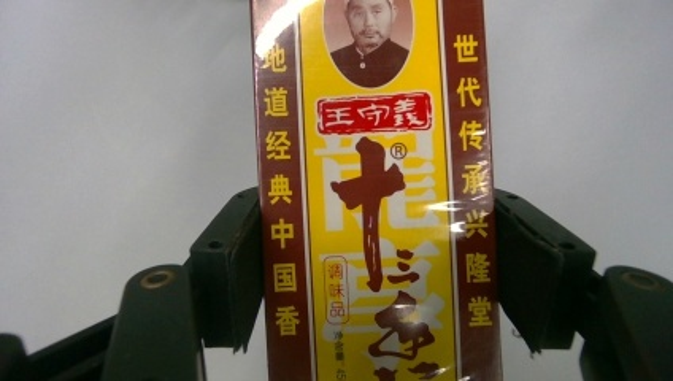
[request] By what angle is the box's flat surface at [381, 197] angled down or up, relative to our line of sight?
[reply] 0 degrees
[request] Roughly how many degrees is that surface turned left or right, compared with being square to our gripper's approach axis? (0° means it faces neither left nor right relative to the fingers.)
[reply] 1 degree left
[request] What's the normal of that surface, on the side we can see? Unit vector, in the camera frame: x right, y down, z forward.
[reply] (-0.02, -0.01, -1.00)
